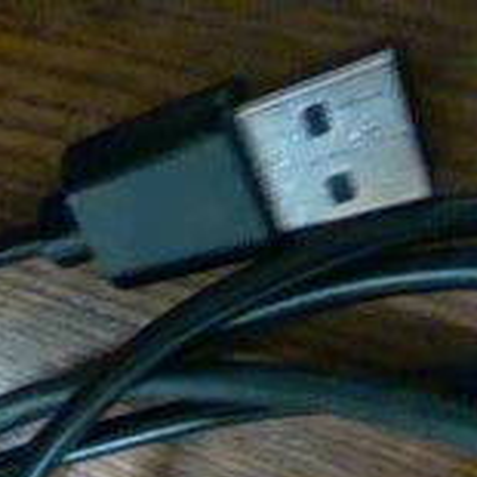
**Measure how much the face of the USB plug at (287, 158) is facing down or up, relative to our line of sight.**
Down by 9°

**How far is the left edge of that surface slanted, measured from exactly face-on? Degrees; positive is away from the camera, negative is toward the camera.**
7

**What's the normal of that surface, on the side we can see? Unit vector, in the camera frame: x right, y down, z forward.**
(-0.16, 0.22, -0.96)

